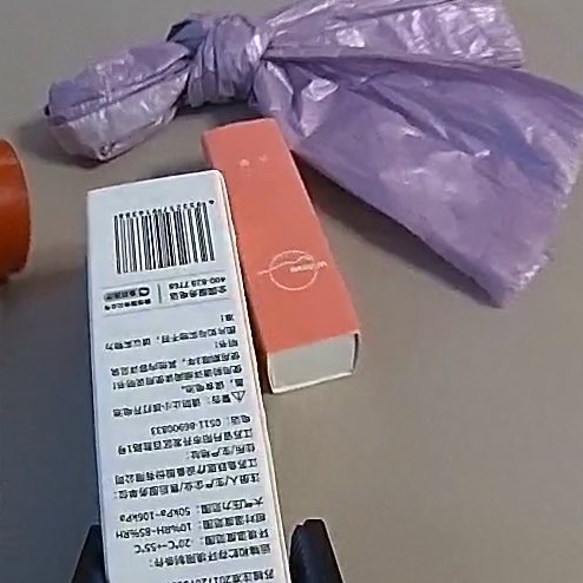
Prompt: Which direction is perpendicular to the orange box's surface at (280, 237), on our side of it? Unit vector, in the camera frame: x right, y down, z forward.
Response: x=-0.03, y=-0.54, z=-0.84

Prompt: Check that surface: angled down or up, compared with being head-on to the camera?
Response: up

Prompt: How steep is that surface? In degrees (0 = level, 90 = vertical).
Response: 0 degrees

